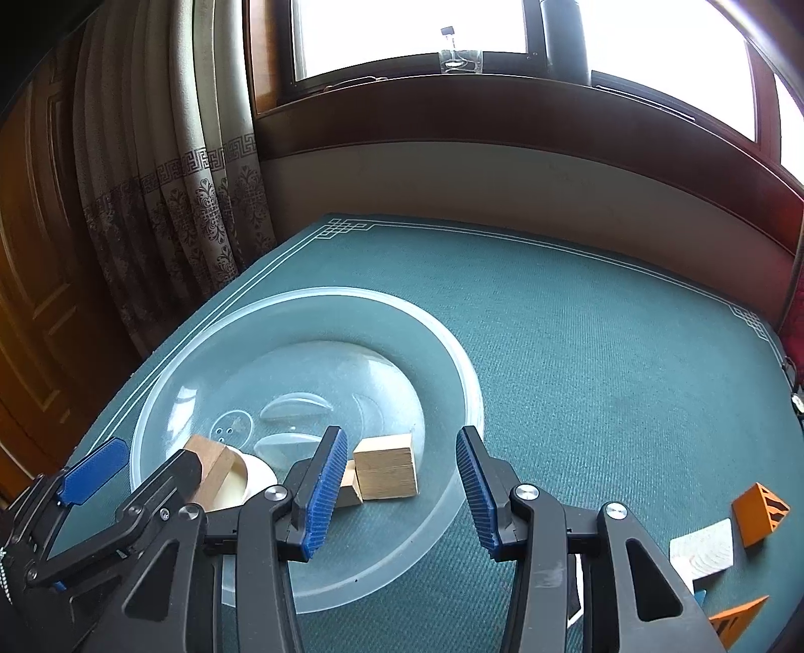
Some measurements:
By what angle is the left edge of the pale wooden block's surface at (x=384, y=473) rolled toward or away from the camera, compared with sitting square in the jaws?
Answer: 3° away from the camera
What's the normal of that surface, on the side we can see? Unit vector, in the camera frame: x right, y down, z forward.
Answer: x=-0.06, y=-0.11, z=-0.99
